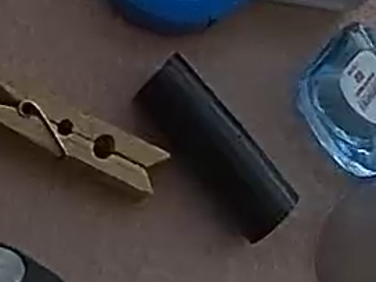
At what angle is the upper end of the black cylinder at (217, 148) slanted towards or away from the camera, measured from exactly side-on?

Towards by 5°

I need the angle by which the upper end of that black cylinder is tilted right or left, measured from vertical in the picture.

Left by 39°

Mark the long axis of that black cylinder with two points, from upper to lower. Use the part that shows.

(154, 72) and (278, 224)

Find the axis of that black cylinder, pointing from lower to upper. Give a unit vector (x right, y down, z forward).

[-0.67, -0.74, -0.06]

